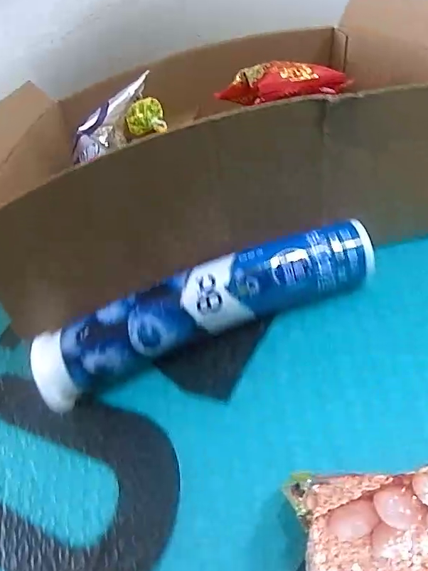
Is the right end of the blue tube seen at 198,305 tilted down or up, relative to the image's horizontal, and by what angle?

up by 23 degrees

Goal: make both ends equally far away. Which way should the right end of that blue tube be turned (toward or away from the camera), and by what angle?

turn it away from the camera by 6 degrees

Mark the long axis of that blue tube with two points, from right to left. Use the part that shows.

372,247 and 36,386

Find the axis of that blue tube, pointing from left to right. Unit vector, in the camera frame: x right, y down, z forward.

[0.94, -0.33, -0.04]

